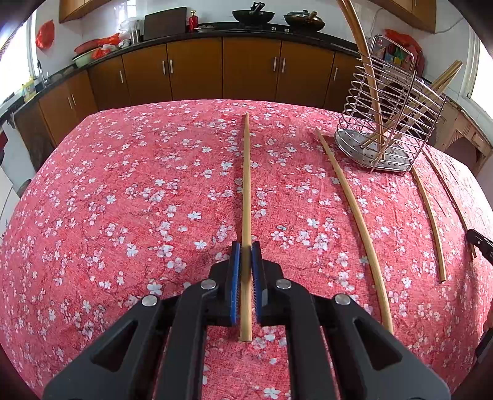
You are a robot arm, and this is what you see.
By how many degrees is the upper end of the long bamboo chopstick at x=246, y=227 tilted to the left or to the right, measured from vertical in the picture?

0°

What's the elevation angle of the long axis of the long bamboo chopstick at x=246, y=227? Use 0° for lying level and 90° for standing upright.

1°

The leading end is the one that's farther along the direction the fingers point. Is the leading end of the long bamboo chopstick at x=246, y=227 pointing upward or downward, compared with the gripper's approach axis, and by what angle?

35° up

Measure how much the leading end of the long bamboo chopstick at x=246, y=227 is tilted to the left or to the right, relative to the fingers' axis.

1° right

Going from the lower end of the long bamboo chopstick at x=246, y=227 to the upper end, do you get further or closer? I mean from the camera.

Further

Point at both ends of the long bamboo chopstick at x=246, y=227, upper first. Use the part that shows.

x=246, y=112 and x=245, y=341

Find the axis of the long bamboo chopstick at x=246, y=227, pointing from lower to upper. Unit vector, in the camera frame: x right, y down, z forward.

(0.00, -0.77, 0.64)

